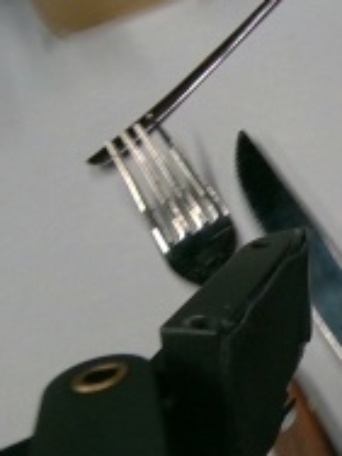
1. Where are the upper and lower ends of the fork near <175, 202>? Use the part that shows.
<128, 127> and <219, 272>
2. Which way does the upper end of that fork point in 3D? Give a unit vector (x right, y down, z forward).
x=-0.33, y=-0.61, z=0.72
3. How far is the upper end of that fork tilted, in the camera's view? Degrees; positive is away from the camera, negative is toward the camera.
49
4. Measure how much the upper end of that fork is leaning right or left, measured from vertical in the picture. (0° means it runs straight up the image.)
Left by 32°
